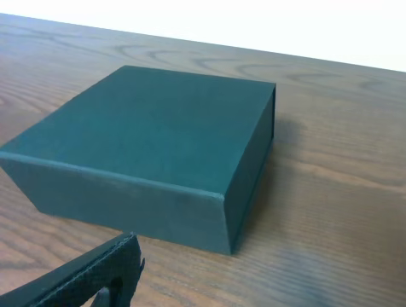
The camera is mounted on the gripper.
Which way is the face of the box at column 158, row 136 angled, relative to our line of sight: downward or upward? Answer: Up.
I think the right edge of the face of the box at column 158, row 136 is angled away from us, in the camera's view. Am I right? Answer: No.
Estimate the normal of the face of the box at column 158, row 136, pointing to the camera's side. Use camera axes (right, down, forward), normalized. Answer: [-0.12, -0.75, -0.64]
